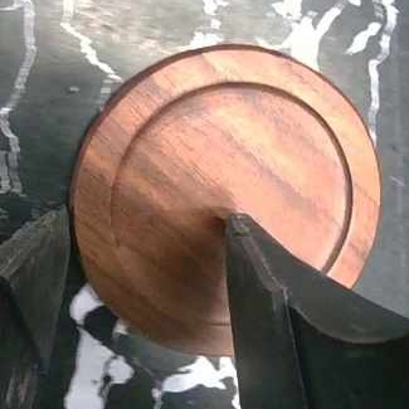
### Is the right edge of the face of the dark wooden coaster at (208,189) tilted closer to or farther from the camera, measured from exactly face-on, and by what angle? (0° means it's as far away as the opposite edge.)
13 degrees farther

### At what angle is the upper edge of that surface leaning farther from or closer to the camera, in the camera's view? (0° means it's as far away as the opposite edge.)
10 degrees closer

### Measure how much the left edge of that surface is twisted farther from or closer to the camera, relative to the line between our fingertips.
8 degrees closer

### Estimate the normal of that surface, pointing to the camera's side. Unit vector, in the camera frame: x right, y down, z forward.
[0.21, 0.20, -0.96]

